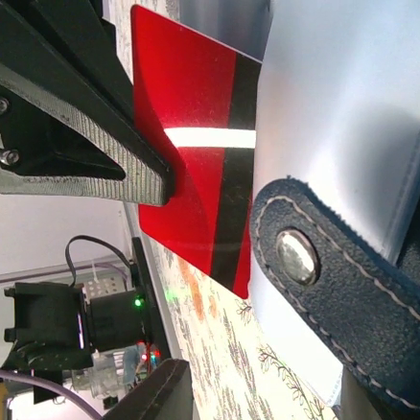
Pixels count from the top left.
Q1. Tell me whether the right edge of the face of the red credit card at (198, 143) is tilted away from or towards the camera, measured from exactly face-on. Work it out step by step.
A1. Normal (right, down, forward): x=-0.59, y=0.48, z=-0.65
Result: towards

